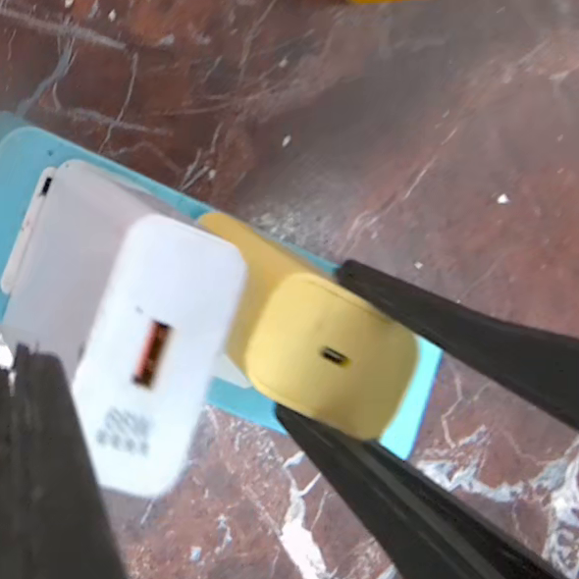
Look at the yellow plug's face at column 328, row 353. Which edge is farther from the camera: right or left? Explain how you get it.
Normal (right, down, forward): (0.51, 0.38, -0.77)
Result: Right.
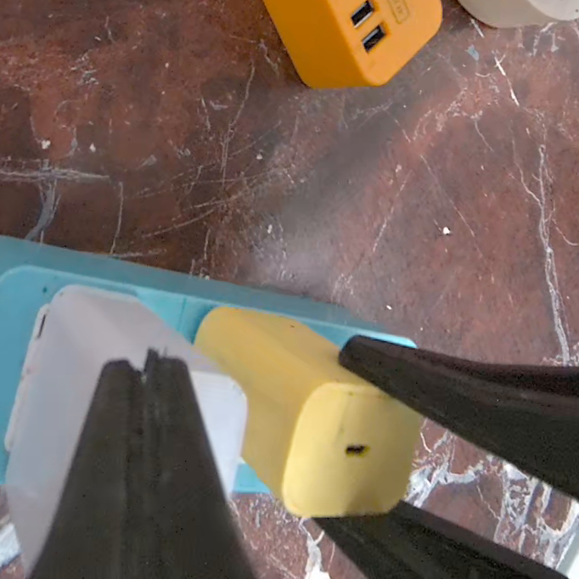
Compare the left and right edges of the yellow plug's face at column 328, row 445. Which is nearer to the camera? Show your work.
Normal (right, down, forward): (0.61, 0.36, -0.70)
Result: Left.
